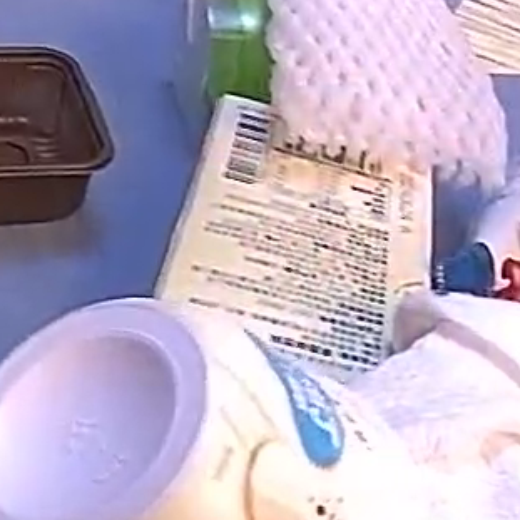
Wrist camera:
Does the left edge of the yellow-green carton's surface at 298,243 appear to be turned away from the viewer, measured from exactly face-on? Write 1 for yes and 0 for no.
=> 0
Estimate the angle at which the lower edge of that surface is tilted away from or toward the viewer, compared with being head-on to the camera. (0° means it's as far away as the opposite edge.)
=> 50 deg toward
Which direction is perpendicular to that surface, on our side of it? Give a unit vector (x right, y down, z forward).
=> (0.22, -0.73, -0.65)
